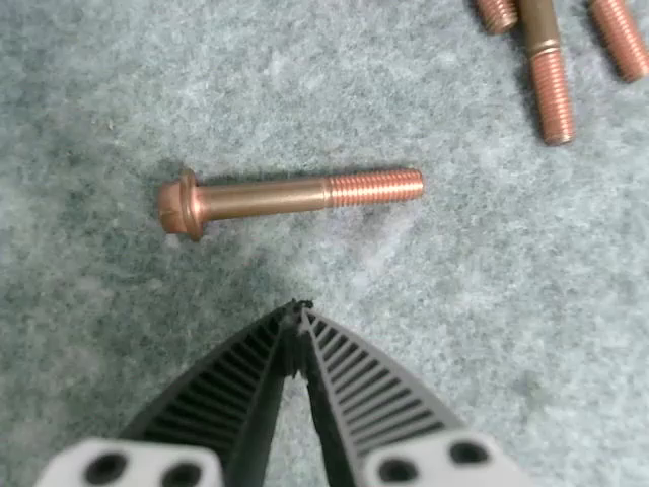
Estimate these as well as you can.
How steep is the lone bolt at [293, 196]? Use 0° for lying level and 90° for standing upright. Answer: 4 deg.
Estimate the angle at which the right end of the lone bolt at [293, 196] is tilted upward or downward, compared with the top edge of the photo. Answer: Up by 7 deg.
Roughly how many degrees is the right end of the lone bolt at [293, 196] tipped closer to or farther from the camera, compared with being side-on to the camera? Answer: Farther by 3 deg.
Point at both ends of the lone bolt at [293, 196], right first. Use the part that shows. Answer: [424, 181] and [157, 211]
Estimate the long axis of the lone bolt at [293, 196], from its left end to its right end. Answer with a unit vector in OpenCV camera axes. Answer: x=0.99, y=-0.12, z=0.10
